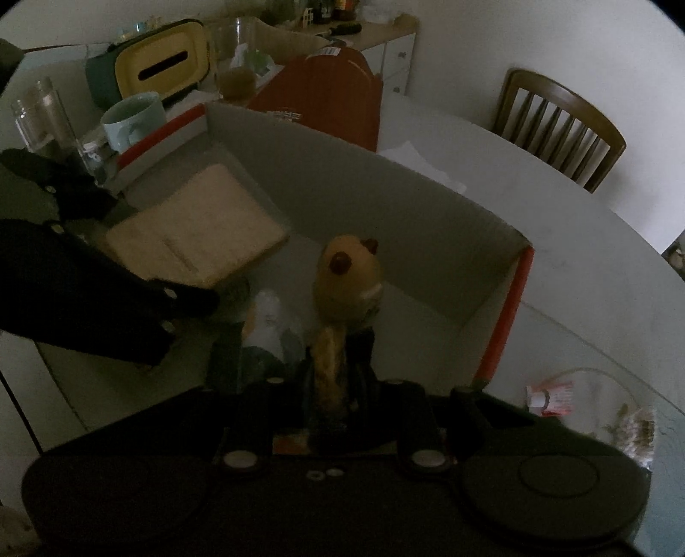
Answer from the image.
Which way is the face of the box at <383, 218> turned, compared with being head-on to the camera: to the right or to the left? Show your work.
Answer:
Normal (right, down, forward): [-0.53, 0.63, -0.56]
Result: Left
